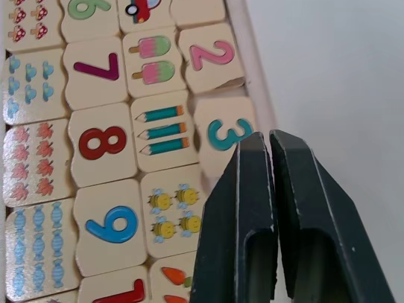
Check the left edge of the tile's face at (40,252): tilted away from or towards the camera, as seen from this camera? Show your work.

Normal (right, down, forward): x=-0.09, y=-0.17, z=-0.98
Result: away

